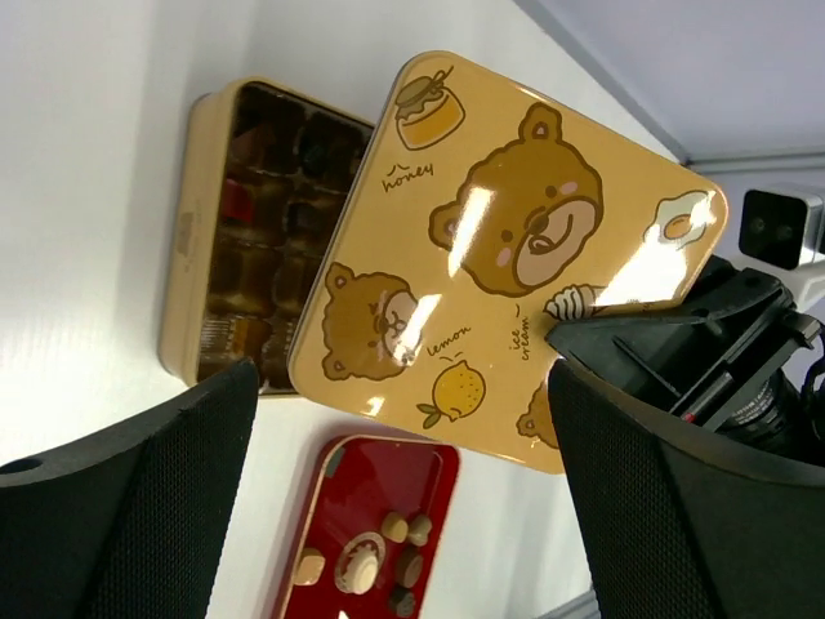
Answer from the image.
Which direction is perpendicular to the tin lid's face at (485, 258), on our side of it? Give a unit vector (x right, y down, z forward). x=0.09, y=0.28, z=-0.96
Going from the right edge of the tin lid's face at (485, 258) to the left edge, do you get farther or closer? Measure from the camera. Closer.
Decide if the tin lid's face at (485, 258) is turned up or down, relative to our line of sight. Down.
